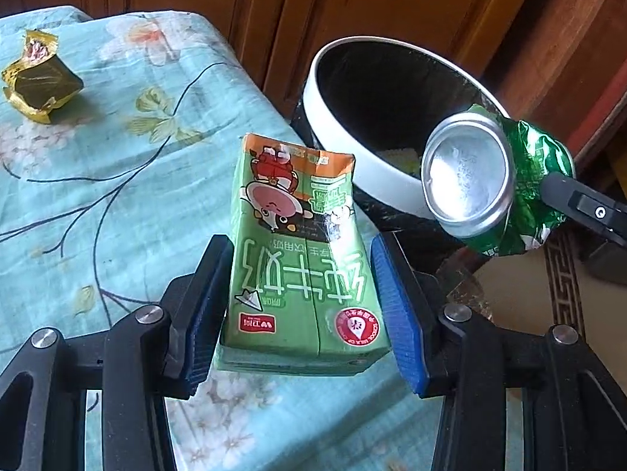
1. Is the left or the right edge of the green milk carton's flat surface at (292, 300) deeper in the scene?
right
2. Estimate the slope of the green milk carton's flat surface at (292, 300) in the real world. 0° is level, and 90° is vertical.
4 deg
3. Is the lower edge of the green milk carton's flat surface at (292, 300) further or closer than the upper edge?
closer
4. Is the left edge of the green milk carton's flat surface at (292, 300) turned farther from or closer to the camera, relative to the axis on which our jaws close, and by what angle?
closer by 13 deg
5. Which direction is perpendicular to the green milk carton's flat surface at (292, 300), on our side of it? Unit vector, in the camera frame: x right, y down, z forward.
x=0.26, y=-0.56, z=-0.79
